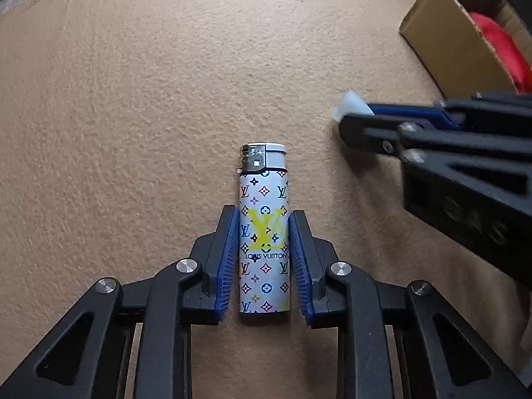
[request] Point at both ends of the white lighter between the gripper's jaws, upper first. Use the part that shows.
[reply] <266, 142> and <262, 315>
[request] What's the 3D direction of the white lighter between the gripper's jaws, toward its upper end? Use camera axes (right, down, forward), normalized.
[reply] (0.02, -0.98, 0.19)
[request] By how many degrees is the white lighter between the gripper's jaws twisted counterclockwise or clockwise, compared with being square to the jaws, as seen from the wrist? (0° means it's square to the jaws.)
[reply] clockwise by 1 degree
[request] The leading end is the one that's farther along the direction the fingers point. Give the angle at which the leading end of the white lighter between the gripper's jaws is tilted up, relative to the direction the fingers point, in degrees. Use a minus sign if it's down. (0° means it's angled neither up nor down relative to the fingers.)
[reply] 52
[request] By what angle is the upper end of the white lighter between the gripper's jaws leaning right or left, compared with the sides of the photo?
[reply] right by 1 degree
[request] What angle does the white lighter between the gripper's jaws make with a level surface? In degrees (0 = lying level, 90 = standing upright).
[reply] 1 degree
